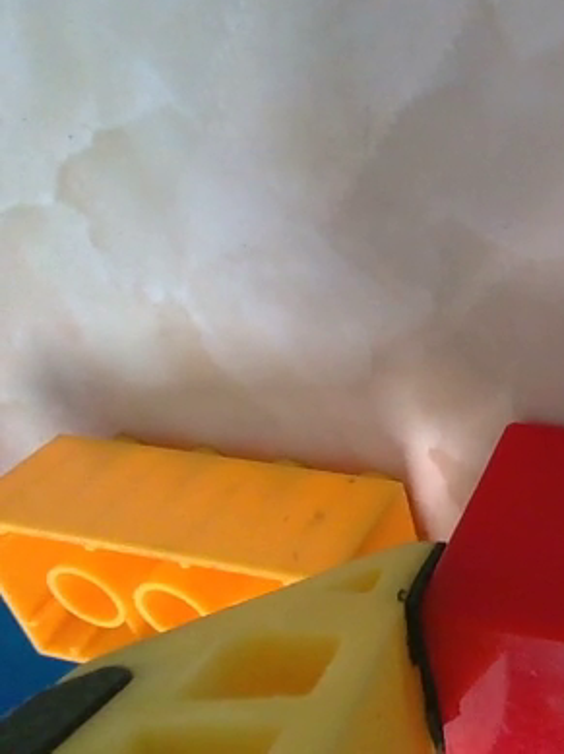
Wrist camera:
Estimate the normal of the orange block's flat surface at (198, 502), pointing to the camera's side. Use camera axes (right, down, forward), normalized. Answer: (-0.24, -0.84, -0.48)
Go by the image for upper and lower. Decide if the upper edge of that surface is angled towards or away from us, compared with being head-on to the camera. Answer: Away from us
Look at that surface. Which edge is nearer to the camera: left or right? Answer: The right edge
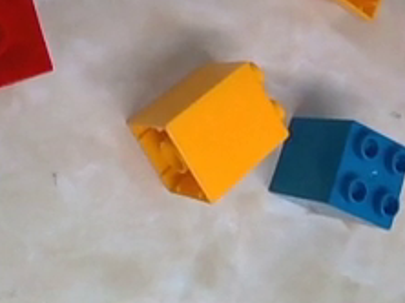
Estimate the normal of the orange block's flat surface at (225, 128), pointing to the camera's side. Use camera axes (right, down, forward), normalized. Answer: (0.47, 0.07, -0.88)
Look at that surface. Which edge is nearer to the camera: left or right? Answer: The left edge
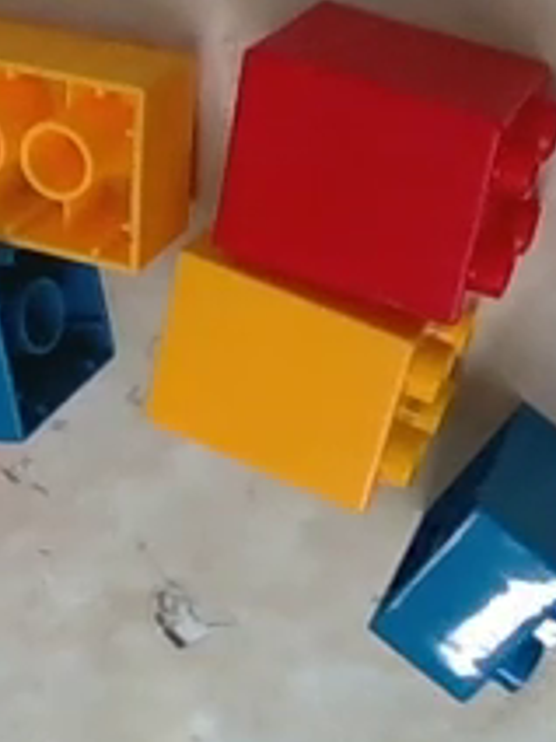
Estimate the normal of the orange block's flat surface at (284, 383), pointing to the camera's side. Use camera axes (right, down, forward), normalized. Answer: (-0.38, 0.45, -0.81)
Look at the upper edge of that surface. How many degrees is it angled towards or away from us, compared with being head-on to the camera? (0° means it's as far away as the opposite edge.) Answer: Towards us by 30°
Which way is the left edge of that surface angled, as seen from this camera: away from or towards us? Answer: Away from us
